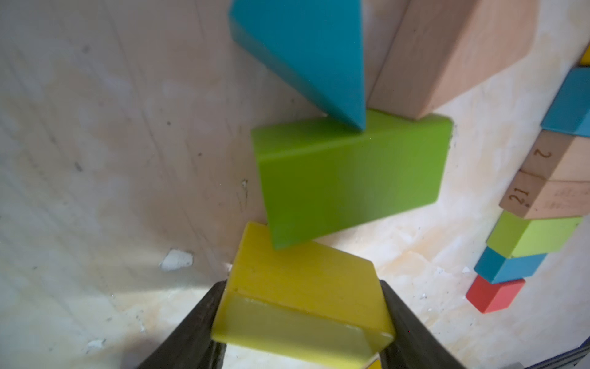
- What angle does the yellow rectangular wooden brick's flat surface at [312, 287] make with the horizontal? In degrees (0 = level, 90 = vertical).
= 78 degrees
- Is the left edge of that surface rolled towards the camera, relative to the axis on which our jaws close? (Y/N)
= Y
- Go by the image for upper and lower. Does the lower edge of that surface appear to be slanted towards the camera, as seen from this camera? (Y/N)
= Y
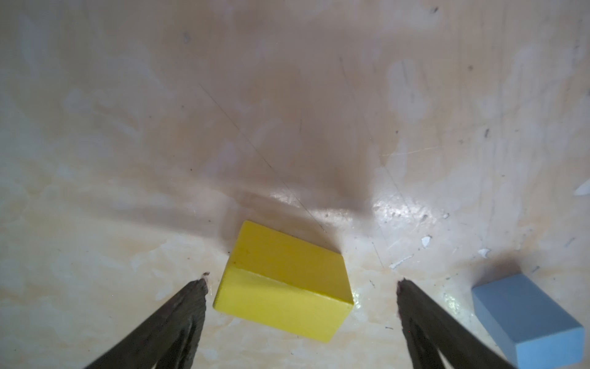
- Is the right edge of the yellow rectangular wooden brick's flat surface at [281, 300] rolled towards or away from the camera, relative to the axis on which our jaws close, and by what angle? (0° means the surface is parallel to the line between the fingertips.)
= 0 degrees
